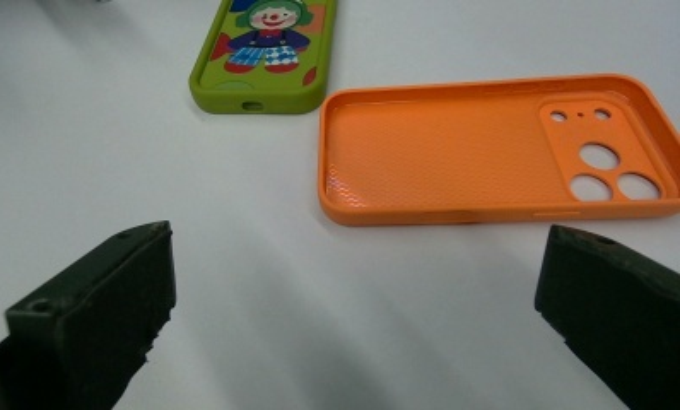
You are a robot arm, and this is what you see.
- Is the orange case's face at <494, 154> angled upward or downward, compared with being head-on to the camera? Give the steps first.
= Normal (right, down, forward): [-0.04, -0.50, -0.86]
Result: up
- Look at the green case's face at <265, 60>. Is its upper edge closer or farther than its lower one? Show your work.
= Normal (right, down, forward): [-0.04, -0.53, -0.85]
Result: farther
